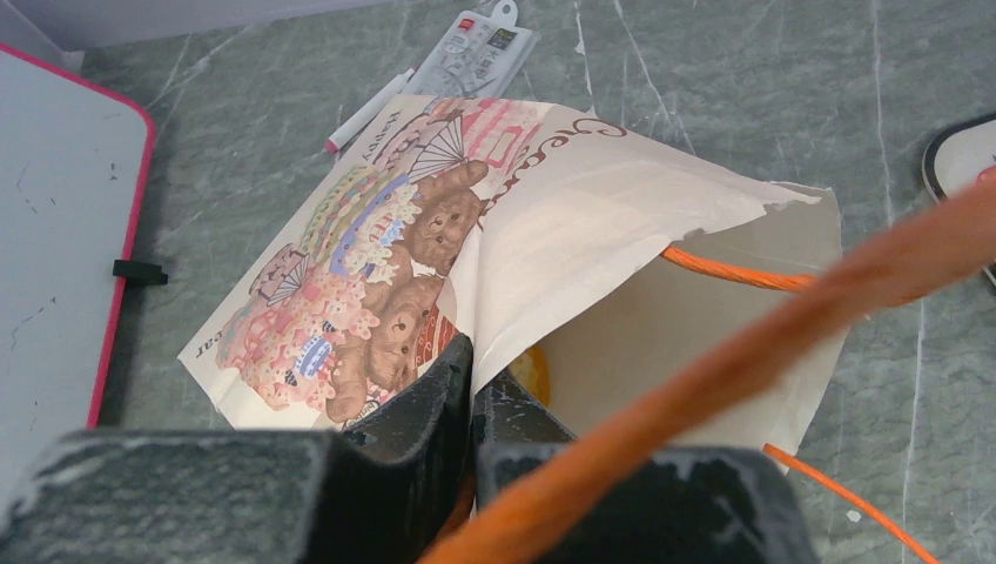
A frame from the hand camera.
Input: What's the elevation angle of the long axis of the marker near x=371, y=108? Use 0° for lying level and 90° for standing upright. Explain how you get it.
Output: Ends: right x=415, y=66; left x=327, y=150
Axis, left to right (right, down, forward): [0.64, -0.74, 0.23]
Up: [-0.11, -0.34, -0.94]
Result: 2 deg
